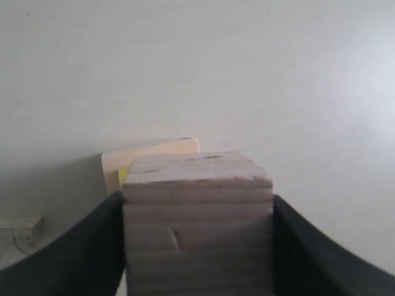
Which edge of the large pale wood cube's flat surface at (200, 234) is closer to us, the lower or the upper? Upper
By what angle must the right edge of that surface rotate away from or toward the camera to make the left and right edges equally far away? Turn it toward the camera by 8 degrees
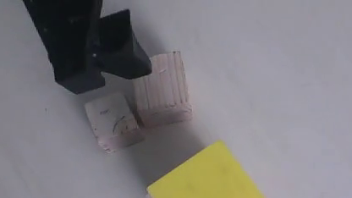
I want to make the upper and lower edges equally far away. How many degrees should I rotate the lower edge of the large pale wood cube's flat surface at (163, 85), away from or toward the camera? Turn it away from the camera by 22 degrees
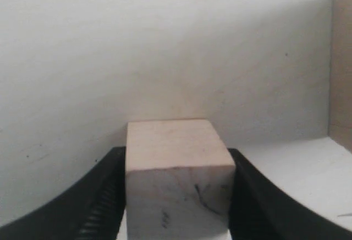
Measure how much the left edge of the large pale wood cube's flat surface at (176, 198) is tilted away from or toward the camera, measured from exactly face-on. Toward by 11 degrees
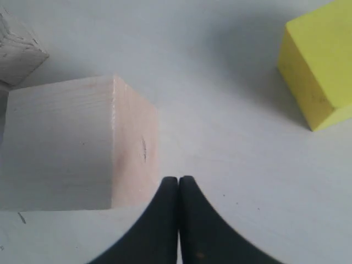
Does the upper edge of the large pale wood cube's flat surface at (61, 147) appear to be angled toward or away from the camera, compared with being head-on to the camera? Away
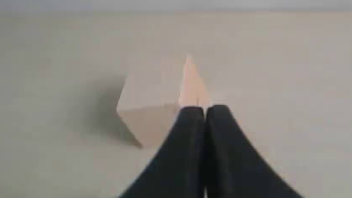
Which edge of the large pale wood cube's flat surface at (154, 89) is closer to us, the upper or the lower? Lower
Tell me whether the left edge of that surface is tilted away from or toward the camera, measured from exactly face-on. Away
